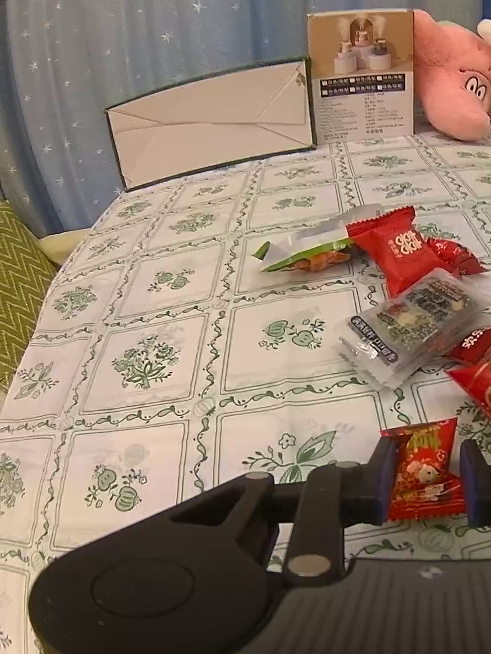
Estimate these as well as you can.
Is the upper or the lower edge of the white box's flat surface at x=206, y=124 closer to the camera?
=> Upper
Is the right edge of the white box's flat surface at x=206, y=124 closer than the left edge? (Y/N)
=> Y
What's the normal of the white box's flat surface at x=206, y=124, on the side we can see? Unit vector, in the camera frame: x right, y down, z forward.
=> x=-0.08, y=0.60, z=-0.80
